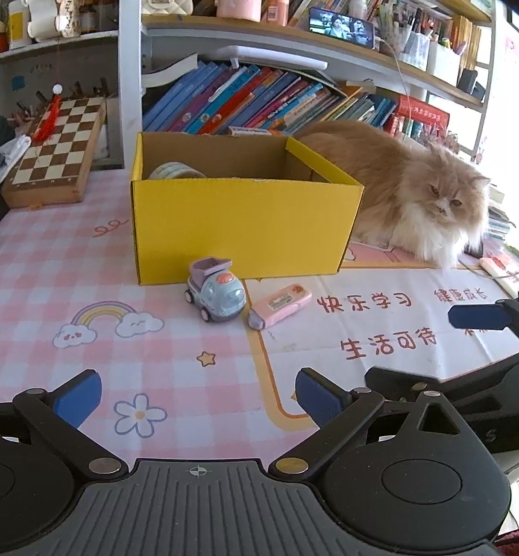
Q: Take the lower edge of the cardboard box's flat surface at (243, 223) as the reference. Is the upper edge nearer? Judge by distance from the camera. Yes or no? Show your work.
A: Normal (right, down, forward): [0.28, 0.63, -0.73]
Result: yes
